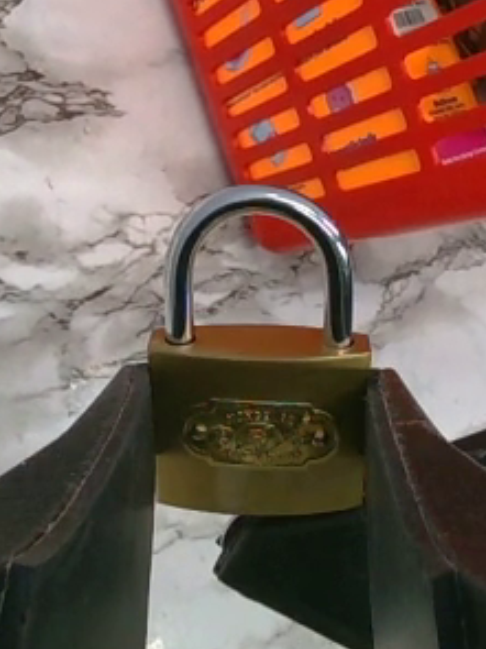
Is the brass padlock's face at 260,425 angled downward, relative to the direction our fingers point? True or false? false
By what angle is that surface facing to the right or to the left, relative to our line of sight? 5° to the left
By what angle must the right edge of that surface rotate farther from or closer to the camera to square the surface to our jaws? turn it 2° farther from the camera
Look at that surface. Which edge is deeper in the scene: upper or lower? the lower edge
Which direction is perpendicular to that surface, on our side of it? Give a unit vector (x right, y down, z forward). x=-0.10, y=0.43, z=-0.90
